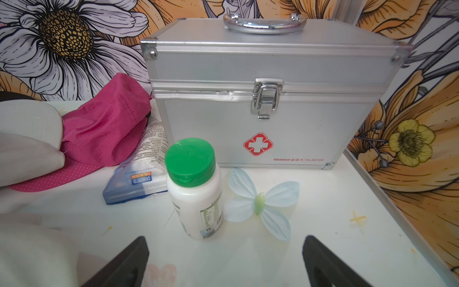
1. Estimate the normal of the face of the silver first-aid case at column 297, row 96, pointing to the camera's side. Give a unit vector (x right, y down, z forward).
(0.01, 0.65, -0.76)
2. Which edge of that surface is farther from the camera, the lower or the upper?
Lower
